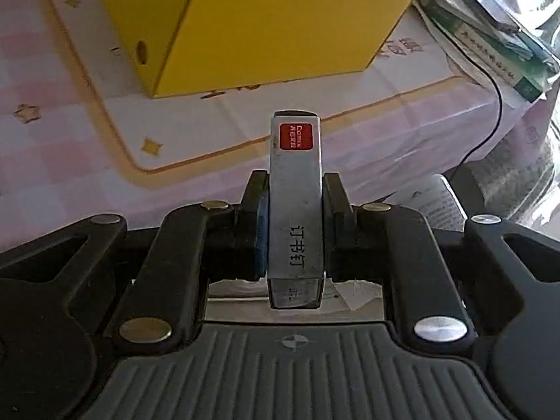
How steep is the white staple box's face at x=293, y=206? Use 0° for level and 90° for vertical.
30°
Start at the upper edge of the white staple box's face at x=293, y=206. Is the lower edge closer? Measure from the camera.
yes
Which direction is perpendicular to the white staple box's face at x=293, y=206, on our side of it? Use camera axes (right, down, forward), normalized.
x=-0.01, y=-0.34, z=-0.94
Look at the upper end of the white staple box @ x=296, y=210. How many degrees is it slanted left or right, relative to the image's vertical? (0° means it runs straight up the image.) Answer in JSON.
{"direction": "none", "degrees": 0}
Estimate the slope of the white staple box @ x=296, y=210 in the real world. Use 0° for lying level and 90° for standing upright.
16°
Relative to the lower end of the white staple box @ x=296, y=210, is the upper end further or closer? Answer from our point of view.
further
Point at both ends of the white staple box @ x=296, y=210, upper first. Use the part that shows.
x=296, y=110 and x=296, y=309
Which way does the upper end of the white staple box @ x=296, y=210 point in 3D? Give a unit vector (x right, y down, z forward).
x=0.01, y=-0.94, z=0.33
